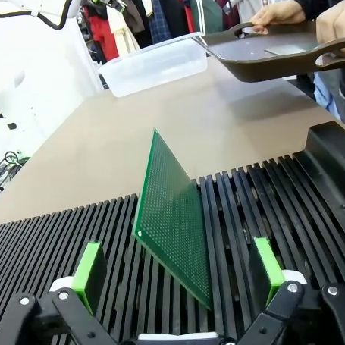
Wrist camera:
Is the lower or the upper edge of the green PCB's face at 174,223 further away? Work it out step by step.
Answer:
Normal (right, down, forward): [0.84, -0.46, -0.28]
Result: The upper edge.
